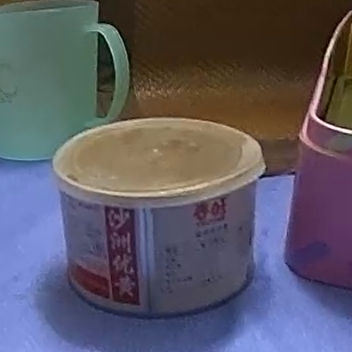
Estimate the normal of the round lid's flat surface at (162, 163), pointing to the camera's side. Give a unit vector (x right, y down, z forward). x=-0.02, y=-0.91, z=-0.40
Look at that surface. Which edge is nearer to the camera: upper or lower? the lower edge
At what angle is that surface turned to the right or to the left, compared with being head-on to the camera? 5 deg to the left
